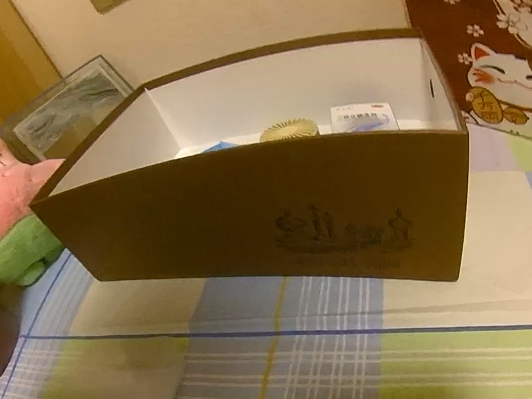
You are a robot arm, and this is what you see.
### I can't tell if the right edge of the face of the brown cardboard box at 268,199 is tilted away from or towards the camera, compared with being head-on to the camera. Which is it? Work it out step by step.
Normal (right, down, forward): [-0.23, 0.66, -0.72]
Result: Towards the camera

